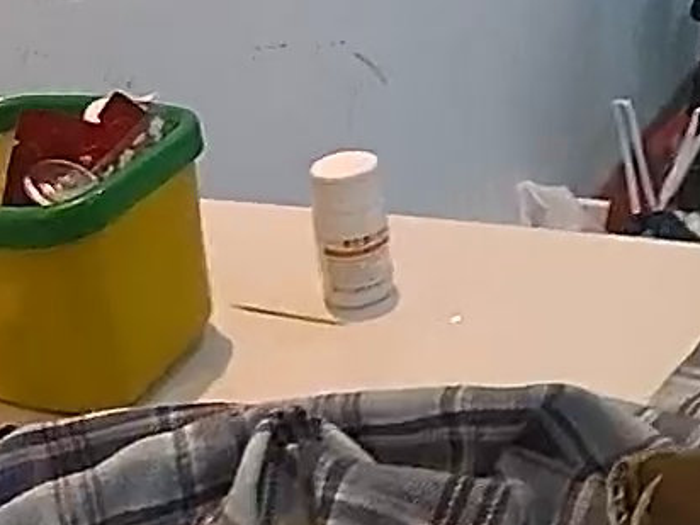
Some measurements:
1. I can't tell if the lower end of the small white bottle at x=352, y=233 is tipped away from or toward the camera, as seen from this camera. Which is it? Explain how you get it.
Ends: lower x=364, y=315; upper x=342, y=151
Axis, upper to lower (right, down, forward): x=0.15, y=0.93, z=0.33
Result: away from the camera
